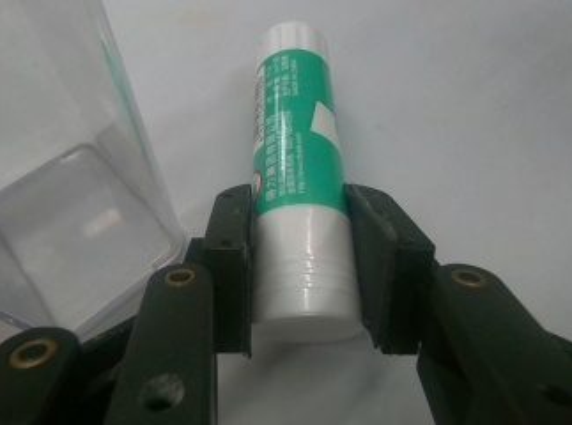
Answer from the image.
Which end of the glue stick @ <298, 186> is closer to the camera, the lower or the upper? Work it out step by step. Ends: upper <290, 22>; lower <305, 342>
Axis, lower to upper (right, down, forward): (-0.02, -0.86, 0.51)
Result: lower
